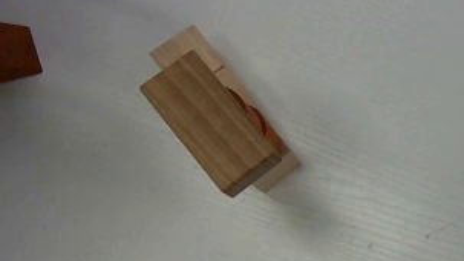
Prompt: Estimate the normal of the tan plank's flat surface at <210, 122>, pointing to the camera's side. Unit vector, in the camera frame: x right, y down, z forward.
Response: [-0.31, -0.25, -0.92]

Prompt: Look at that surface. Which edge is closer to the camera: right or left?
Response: the right edge

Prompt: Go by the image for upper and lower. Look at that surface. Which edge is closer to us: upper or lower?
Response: the lower edge

